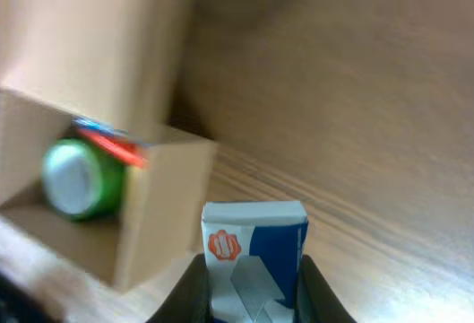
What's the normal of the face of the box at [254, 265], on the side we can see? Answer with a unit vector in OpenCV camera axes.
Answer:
[-0.12, 0.19, -0.97]
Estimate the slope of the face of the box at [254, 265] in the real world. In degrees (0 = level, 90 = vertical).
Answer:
19 degrees
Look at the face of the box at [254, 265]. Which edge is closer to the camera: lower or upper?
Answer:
The upper edge
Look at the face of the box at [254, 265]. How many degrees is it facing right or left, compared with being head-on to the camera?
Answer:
Left by 4 degrees
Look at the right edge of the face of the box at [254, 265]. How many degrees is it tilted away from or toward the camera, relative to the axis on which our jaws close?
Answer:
Toward the camera by 3 degrees
